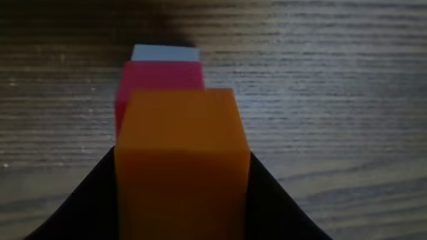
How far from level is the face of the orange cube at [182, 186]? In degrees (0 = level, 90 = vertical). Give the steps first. Normal (right, down, forward): (0.12, 0.41, -0.91)
Up: (0.10, 0.51, -0.86)
Result: 7 degrees.
